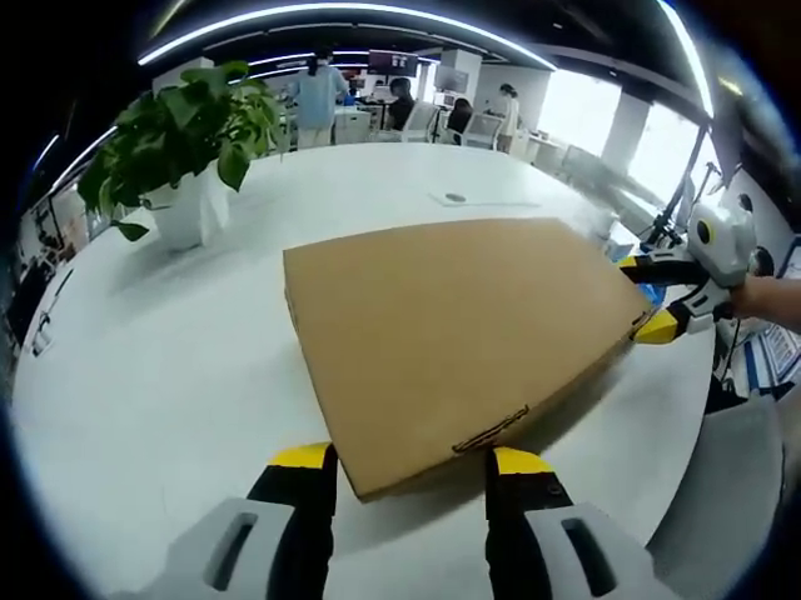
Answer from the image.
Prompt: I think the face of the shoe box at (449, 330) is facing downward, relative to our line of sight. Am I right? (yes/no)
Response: no

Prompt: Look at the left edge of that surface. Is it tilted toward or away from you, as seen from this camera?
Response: toward

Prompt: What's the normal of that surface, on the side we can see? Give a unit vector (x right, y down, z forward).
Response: [0.08, -0.70, -0.71]

